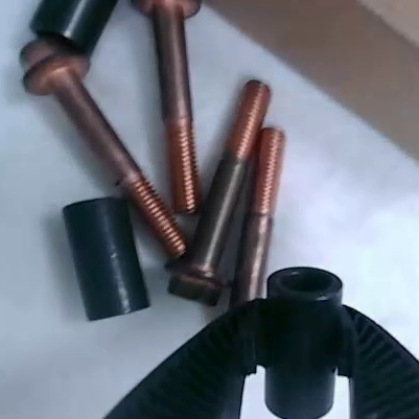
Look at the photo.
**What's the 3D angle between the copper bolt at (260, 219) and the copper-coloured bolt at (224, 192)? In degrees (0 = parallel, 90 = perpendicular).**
8 degrees

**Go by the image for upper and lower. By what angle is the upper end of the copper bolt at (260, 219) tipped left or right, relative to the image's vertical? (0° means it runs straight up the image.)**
10 degrees right

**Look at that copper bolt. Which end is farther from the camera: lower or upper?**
The upper end

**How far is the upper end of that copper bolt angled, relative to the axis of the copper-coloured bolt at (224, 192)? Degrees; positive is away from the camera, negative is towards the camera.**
-2

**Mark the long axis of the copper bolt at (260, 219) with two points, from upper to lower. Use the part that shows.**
(275, 128) and (244, 308)

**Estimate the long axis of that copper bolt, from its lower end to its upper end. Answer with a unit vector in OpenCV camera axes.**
(0.19, -0.96, 0.20)

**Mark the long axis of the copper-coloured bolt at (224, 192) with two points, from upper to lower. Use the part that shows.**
(260, 82) and (189, 299)

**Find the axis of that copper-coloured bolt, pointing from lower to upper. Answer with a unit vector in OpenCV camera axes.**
(0.31, -0.93, 0.22)

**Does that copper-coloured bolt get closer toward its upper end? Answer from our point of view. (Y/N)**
N

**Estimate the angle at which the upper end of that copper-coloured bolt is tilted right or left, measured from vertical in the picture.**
18 degrees right

